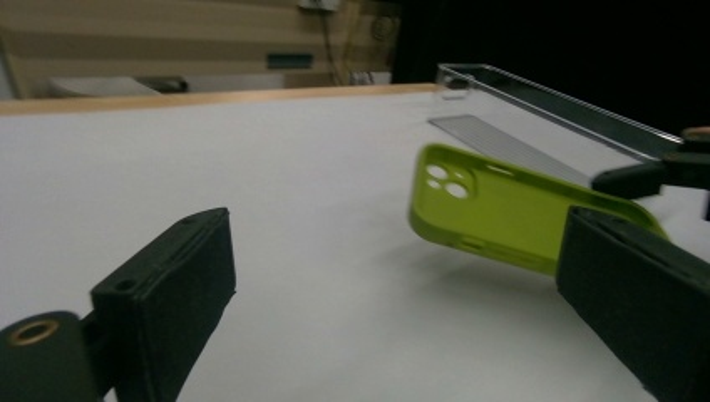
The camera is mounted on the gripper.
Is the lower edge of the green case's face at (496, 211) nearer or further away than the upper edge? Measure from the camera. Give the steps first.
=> Normal (right, down, forward): (0.19, -0.69, -0.70)
Result: nearer
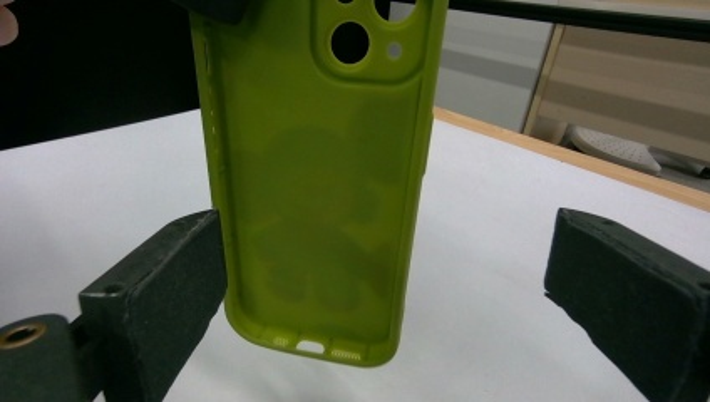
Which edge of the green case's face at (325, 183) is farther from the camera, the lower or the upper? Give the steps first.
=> Normal (right, down, forward): (-0.18, 0.38, -0.91)
Result: the lower edge
